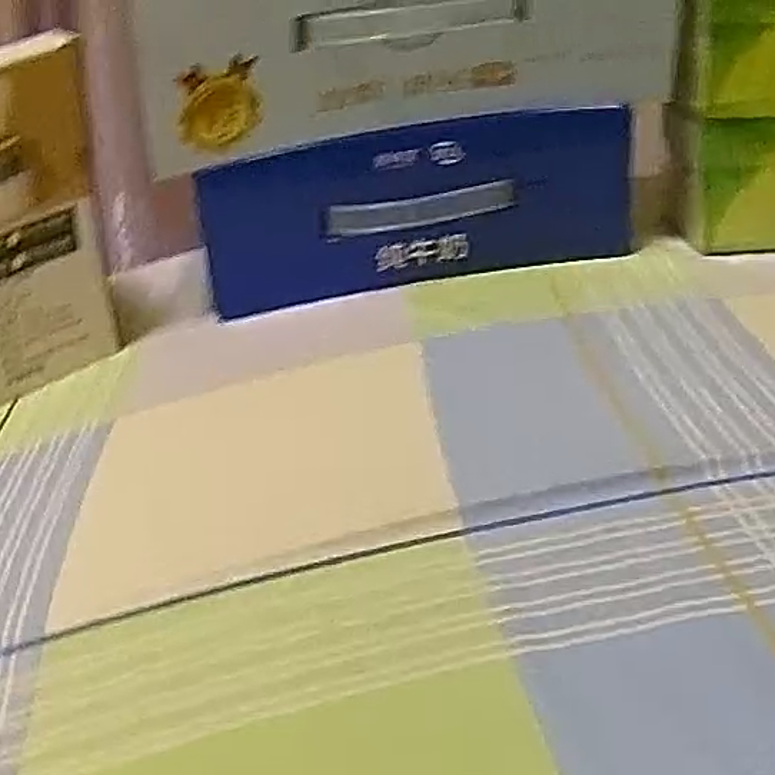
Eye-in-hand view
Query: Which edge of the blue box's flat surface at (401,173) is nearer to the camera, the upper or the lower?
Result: the upper edge
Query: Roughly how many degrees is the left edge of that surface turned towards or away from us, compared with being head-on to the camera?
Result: 3 deg towards us
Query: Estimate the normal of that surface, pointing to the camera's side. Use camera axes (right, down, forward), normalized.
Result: (0.06, 0.35, -0.94)
